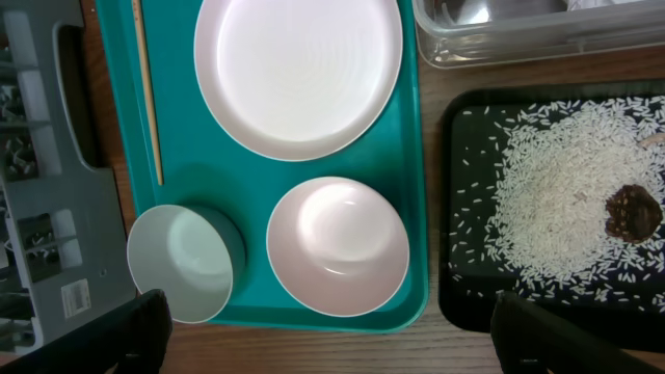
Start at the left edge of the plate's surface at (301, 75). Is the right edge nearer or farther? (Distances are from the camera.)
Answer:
Nearer.
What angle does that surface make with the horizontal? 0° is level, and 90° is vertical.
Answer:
2°.
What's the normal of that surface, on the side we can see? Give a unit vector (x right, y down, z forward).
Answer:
x=-0.24, y=0.16, z=-0.96
